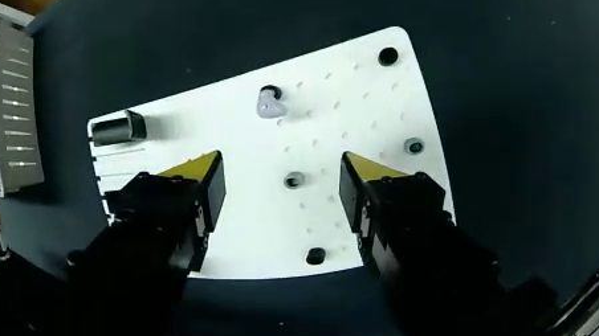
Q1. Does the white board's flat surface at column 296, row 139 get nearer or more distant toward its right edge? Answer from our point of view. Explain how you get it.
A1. Normal (right, down, forward): [-0.17, 0.21, -0.96]
Result: nearer

